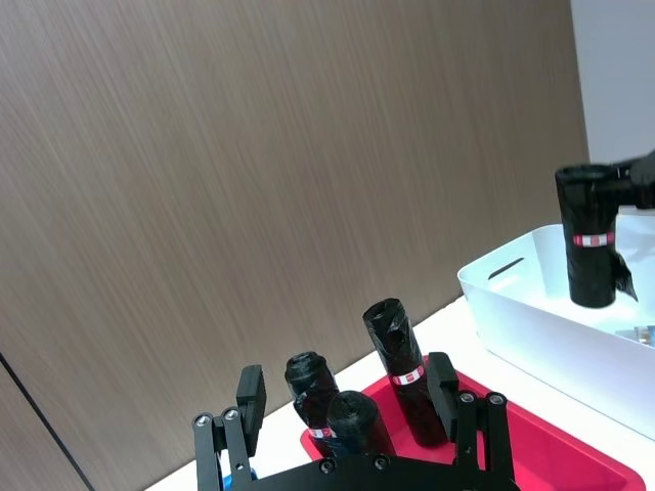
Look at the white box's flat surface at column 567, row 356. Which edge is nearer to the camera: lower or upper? upper
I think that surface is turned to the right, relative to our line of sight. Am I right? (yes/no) no
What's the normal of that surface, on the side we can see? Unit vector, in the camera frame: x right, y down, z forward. x=-0.82, y=0.49, z=-0.30
